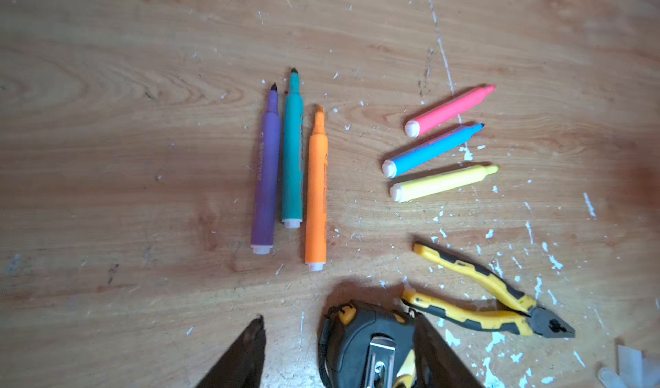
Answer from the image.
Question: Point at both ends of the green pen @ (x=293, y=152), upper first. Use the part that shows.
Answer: (x=294, y=68) and (x=292, y=228)

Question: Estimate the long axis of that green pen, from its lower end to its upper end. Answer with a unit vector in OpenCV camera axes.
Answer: (-0.02, -0.98, 0.19)

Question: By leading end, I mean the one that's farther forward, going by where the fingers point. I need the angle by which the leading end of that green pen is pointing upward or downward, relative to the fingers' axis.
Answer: Up by 53°.

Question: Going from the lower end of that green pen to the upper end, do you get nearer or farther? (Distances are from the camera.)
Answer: Farther.

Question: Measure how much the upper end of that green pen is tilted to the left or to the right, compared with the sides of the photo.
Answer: Right by 1°.

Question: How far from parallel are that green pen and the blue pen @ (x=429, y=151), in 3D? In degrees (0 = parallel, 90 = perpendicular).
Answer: 65°.

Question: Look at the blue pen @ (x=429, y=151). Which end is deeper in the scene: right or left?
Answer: Right.

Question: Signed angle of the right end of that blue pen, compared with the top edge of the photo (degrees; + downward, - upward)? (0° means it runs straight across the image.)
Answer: -26

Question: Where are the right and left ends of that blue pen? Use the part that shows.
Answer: (x=483, y=124) and (x=383, y=173)

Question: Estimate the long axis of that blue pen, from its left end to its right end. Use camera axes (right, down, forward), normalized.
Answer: (0.87, -0.39, 0.30)

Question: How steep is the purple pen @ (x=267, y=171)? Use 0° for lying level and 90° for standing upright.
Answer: 0°.

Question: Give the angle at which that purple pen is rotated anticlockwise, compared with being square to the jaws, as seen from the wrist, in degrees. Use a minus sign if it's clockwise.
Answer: -3

